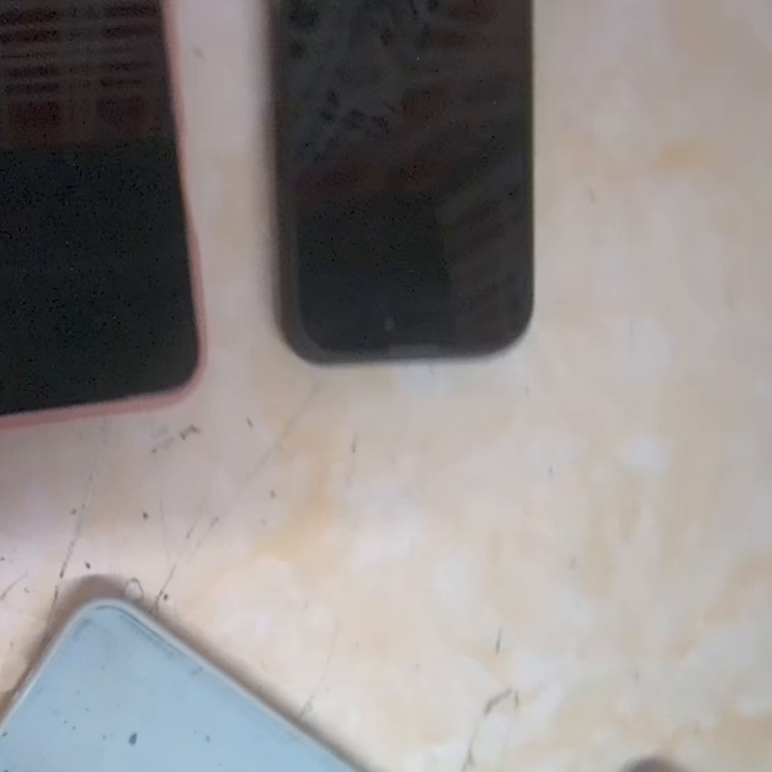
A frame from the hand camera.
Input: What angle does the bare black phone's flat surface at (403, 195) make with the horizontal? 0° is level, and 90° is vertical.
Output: 2°
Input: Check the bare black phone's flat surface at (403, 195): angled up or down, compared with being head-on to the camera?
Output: up
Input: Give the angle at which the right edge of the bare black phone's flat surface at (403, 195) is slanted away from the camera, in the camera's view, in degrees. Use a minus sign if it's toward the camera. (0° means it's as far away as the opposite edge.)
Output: 29
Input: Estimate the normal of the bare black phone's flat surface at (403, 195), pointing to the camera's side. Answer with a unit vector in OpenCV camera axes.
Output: x=0.45, y=-0.16, z=-0.88
